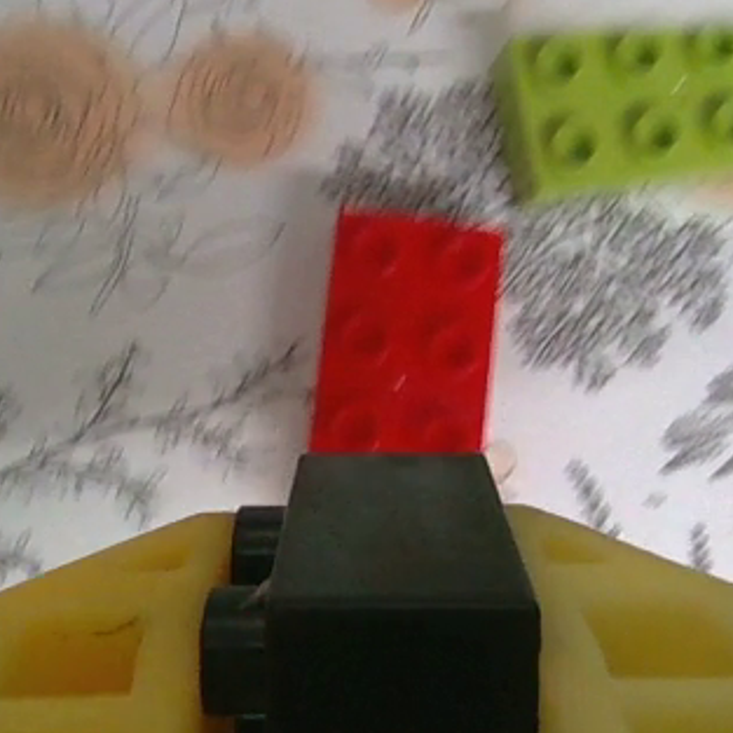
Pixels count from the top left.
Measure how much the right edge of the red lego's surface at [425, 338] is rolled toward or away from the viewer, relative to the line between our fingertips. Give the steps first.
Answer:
Normal (right, down, forward): x=0.10, y=0.00, z=-1.00
Line between the fingertips: x=1.00, y=-0.02, z=0.00
Result: away by 6 degrees
